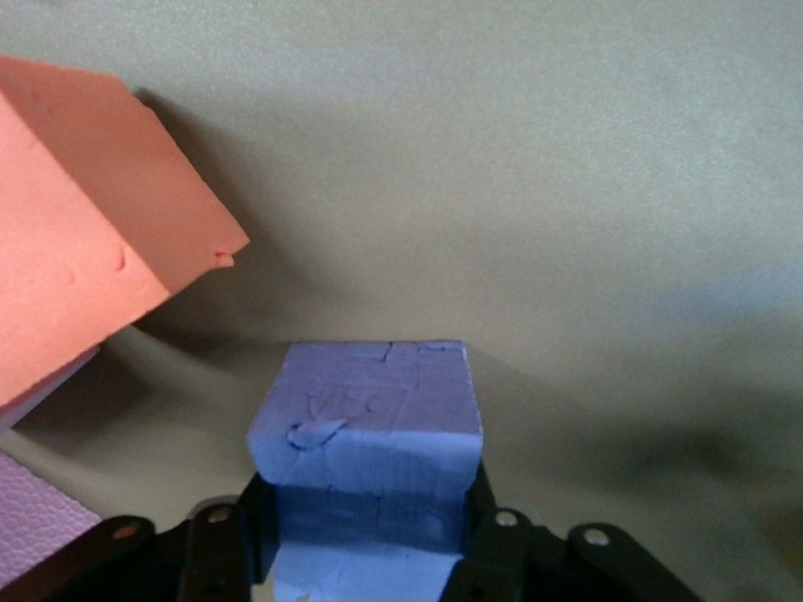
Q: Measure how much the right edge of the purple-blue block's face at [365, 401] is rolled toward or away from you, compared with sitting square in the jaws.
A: 1 degree away
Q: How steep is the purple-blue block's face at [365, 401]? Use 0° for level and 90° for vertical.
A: 88 degrees
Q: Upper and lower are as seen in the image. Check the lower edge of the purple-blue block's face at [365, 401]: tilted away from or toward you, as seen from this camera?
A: toward
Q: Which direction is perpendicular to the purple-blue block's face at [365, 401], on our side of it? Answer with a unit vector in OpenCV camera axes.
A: [-0.01, -0.94, -0.34]
